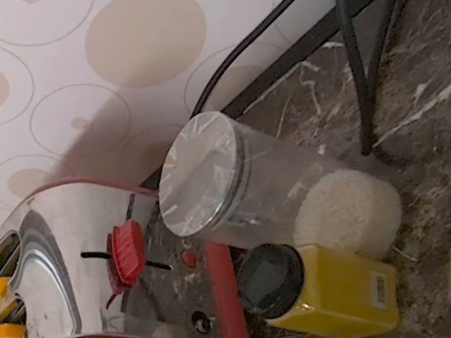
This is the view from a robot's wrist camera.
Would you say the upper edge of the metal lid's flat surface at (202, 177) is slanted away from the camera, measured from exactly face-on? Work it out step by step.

Normal (right, down, forward): [-0.73, -0.26, -0.64]
Result: Yes.

